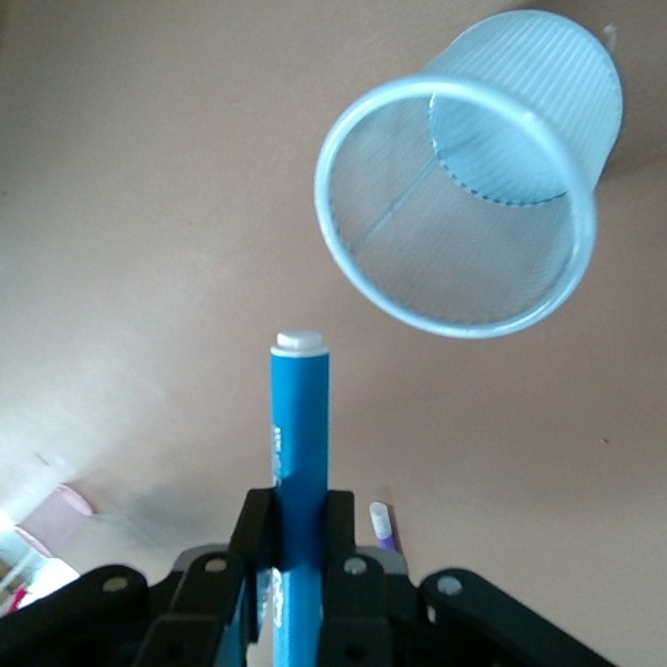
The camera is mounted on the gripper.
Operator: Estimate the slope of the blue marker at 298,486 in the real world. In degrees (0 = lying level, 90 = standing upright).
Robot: 32°
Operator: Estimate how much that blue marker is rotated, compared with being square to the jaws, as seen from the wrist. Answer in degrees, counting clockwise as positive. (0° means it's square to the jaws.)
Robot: 1
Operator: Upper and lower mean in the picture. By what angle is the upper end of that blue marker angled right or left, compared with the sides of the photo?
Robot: 0°
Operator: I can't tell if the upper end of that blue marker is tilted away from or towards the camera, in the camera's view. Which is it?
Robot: Towards the camera
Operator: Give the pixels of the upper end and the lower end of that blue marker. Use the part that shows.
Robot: 299,330 and 298,666
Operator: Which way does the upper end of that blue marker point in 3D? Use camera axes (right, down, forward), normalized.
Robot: x=0.01, y=-0.99, z=-0.13
